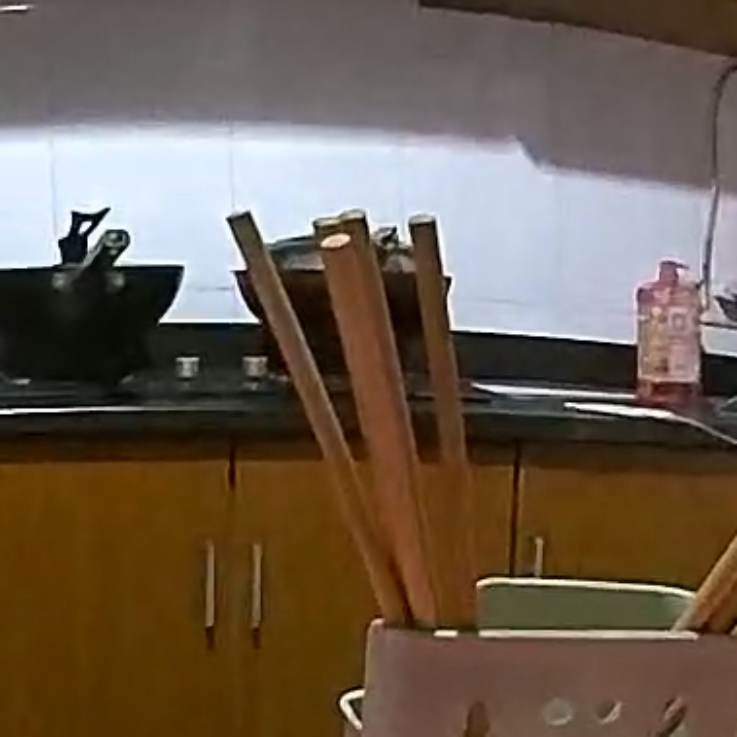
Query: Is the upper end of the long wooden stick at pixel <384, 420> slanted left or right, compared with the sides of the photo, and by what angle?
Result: 11° left.
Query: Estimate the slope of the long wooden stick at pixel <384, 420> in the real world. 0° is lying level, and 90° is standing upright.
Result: 63°.
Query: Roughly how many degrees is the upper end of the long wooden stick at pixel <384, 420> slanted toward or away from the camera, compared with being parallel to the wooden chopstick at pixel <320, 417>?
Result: 13° toward the camera.
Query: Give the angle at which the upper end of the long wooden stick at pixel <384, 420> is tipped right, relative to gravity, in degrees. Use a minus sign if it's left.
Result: -13
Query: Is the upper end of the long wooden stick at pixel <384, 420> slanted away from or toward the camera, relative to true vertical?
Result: Toward the camera.
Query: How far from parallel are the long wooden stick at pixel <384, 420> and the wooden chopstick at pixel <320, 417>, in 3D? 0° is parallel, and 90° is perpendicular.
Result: 16°.
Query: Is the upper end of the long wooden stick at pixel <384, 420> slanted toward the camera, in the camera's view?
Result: Yep.
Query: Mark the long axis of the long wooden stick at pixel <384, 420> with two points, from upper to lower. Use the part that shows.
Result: <340, 216> and <421, 626>
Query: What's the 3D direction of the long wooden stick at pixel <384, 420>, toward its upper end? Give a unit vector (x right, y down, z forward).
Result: [-0.17, -0.89, -0.42]
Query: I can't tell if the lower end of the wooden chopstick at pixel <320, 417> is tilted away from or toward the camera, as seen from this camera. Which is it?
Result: Away from the camera.
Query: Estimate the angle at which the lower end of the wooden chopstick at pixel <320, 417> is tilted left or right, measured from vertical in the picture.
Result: 21° right.
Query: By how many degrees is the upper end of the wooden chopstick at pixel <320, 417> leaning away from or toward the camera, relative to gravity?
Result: 11° toward the camera.
